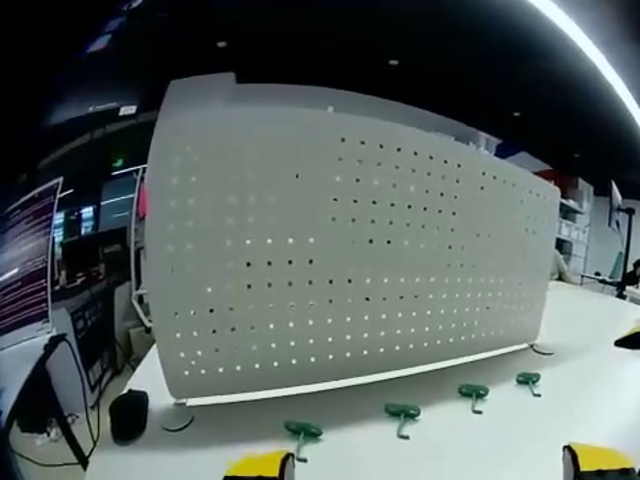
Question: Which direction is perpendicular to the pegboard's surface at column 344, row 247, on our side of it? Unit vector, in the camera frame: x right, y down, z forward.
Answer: x=0.19, y=0.05, z=-0.98

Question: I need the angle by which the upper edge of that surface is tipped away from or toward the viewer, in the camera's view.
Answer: 5 degrees toward.

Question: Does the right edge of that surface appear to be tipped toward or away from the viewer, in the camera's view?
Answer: Away.

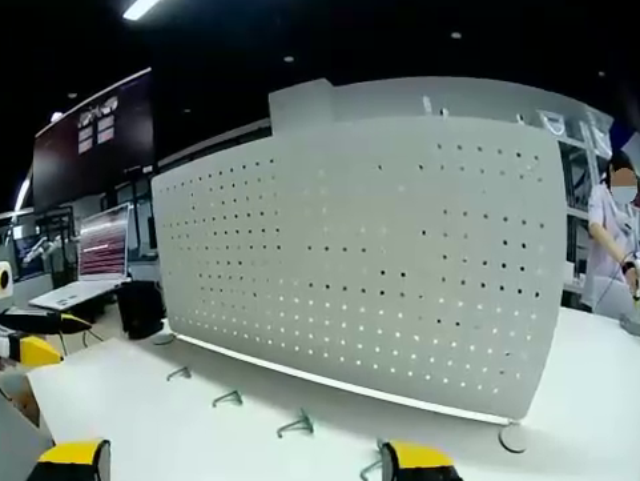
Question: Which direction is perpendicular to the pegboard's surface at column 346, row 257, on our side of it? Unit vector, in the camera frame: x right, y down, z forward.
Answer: x=-0.42, y=0.08, z=-0.90

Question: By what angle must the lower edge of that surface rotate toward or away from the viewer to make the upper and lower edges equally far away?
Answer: Turn it 8 degrees toward the viewer.

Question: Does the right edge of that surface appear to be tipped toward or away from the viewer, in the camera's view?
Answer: Toward.

